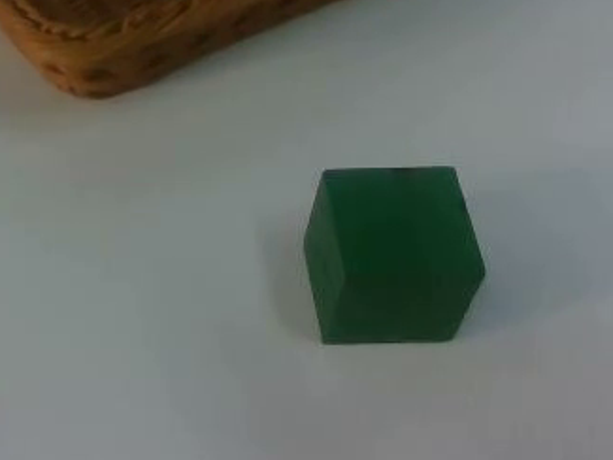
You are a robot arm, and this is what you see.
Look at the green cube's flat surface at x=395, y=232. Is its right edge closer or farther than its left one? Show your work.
Normal (right, down, forward): x=0.14, y=-0.58, z=-0.80
Result: farther
